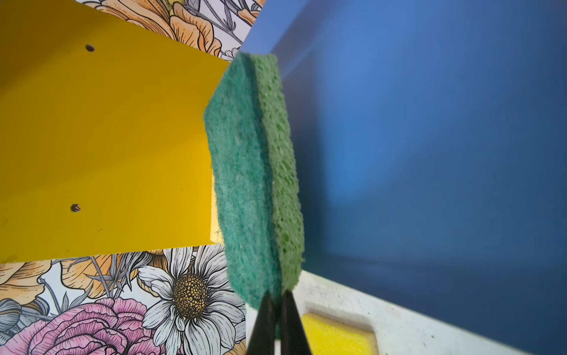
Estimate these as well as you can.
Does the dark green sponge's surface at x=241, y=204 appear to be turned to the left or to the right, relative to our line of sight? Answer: left
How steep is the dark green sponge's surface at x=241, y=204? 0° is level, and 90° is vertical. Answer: 9°
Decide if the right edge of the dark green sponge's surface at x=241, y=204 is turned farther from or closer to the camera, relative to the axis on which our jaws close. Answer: closer
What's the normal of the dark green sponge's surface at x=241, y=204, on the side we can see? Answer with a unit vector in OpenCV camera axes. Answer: x=-0.78, y=0.05, z=-0.63
